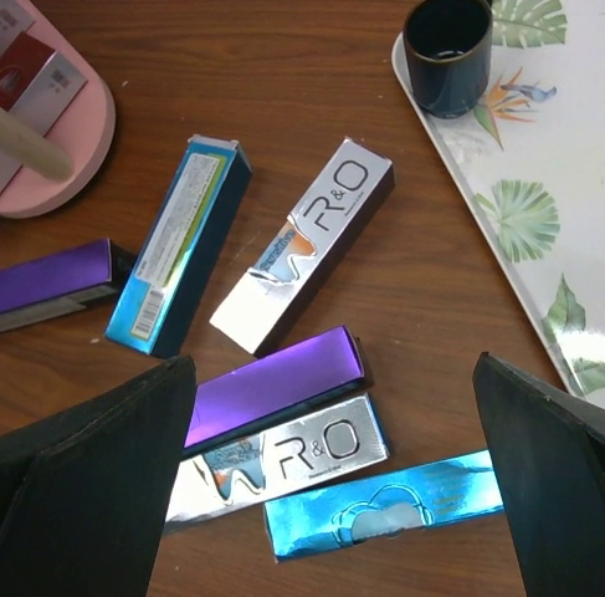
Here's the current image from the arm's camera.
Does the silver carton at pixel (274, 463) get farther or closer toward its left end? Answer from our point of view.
farther
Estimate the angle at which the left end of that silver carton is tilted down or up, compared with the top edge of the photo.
down by 21 degrees
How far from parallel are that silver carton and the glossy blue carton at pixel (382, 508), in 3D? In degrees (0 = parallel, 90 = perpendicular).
6 degrees
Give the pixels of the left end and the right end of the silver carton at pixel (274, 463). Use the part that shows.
(159, 507) and (379, 423)
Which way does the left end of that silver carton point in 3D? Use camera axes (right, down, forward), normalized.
(-0.91, 0.38, 0.17)
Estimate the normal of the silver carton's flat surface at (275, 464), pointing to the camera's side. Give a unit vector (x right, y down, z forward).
(-0.28, -0.26, -0.93)
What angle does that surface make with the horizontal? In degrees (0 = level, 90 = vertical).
1 degree
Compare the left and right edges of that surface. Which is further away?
left
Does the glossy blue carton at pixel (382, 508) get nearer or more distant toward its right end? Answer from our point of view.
nearer
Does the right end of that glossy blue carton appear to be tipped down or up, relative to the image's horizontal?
up
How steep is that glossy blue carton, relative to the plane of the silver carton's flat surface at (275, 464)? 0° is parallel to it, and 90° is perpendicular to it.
1 degree
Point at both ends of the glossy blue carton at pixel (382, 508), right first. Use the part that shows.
(496, 479) and (268, 536)
